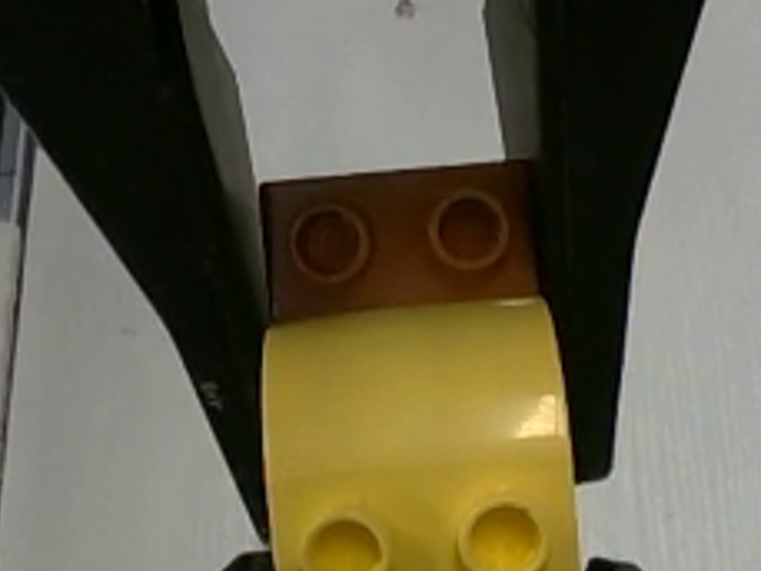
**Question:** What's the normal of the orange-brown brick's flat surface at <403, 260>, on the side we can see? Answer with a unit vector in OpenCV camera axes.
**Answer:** x=0.01, y=-0.03, z=-1.00

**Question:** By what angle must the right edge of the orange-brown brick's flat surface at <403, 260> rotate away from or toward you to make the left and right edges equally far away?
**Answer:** turn it 2 degrees toward me

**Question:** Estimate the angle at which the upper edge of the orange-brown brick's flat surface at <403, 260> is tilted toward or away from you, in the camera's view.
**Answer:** 3 degrees away from me

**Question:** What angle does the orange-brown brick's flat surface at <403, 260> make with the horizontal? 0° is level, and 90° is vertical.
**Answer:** 28 degrees

